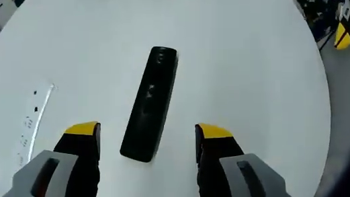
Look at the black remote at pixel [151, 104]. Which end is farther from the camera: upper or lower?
The upper end
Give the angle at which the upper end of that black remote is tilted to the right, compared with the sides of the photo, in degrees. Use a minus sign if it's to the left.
15
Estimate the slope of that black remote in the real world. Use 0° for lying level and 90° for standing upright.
0°
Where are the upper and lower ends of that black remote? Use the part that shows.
[165, 47] and [134, 159]
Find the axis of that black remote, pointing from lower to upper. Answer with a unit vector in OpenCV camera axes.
(0.19, -0.95, 0.24)
